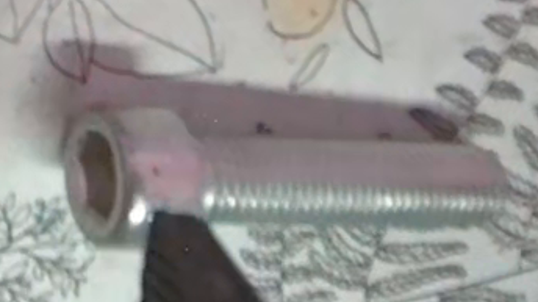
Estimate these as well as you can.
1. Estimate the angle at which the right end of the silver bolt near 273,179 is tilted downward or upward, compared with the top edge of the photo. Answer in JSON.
{"direction": "down", "degrees": 3}
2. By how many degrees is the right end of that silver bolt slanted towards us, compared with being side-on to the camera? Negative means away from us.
-50
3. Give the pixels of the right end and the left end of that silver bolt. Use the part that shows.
510,191 and 63,169
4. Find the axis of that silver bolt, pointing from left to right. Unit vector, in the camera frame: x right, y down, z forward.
[0.67, 0.00, 0.74]
